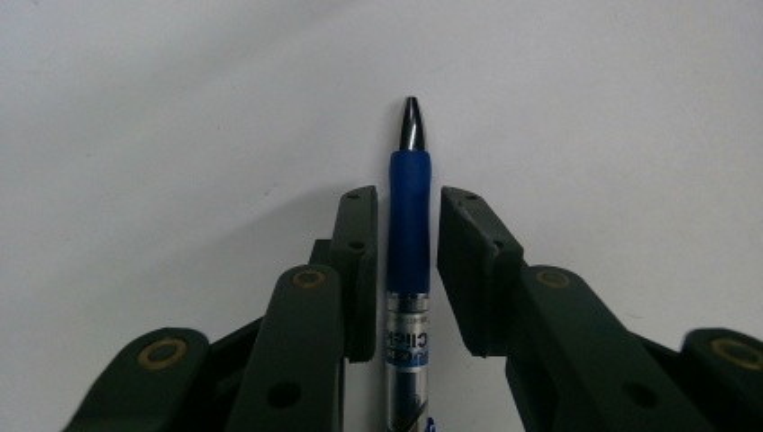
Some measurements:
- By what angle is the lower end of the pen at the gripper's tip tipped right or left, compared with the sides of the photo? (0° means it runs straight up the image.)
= left by 1°
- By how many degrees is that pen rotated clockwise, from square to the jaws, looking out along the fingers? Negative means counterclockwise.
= 2
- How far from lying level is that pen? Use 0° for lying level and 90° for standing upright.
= 1°
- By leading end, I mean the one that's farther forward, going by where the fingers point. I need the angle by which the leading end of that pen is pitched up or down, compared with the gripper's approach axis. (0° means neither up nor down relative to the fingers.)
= up by 69°
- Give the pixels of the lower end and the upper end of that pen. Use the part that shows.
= x=404, y=431 and x=412, y=98
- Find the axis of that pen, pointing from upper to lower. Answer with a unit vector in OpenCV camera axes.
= x=-0.03, y=1.00, z=-0.06
